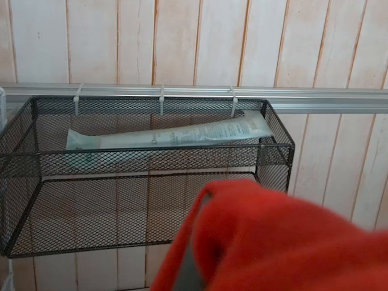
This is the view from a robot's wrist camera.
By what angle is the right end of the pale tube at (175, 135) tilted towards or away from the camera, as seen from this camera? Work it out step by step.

Ends: right (272, 126); left (66, 146)
Axis, left to right (right, down, forward): x=0.98, y=-0.08, z=0.16
Result: away by 7°

